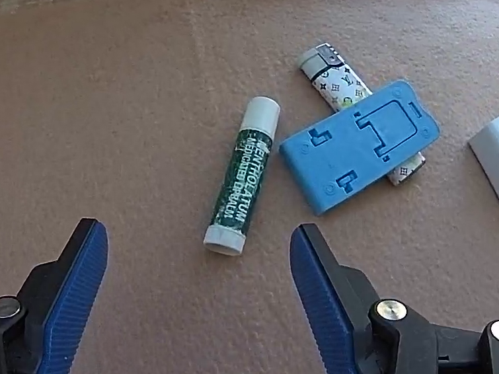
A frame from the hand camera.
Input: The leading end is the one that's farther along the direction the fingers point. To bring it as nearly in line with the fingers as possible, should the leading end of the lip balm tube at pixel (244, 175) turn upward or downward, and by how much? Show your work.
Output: Ends: upper (267, 97); lower (220, 253)
Axis, lower to upper (right, down, forward): x=0.26, y=-0.88, z=0.39
Fingers: x=-0.13, y=-0.42, z=0.90
Result: turn it down by 44°
